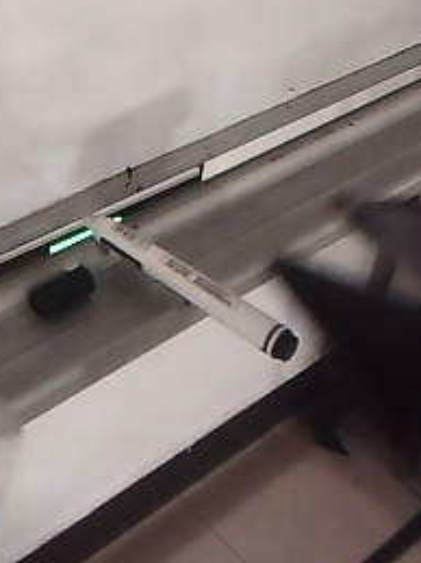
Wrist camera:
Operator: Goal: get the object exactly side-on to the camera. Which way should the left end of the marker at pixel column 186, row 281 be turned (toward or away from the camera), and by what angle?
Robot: turn it toward the camera by 33 degrees
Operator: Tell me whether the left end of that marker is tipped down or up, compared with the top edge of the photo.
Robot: up
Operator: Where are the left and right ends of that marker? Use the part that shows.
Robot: column 86, row 216 and column 295, row 352
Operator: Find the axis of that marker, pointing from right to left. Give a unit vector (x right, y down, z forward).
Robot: x=-0.73, y=-0.45, z=0.52
